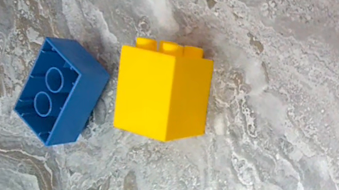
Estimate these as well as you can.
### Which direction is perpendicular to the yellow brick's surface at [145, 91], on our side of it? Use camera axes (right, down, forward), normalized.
[-0.62, 0.02, -0.78]

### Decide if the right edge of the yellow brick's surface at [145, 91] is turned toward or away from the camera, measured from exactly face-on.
toward the camera

